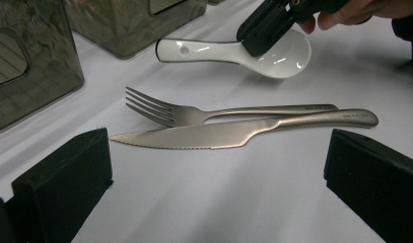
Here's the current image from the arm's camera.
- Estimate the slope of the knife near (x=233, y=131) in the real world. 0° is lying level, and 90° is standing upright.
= 2 degrees
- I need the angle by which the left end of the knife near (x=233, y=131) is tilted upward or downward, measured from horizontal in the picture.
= 8 degrees down
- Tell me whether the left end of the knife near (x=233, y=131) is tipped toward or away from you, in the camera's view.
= toward
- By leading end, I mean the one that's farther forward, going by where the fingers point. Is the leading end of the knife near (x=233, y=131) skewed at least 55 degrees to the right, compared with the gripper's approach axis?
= yes
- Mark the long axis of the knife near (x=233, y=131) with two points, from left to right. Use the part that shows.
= (x=111, y=147) and (x=376, y=111)
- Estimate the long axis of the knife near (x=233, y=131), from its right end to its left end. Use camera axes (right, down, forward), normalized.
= x=-0.96, y=0.11, z=-0.27
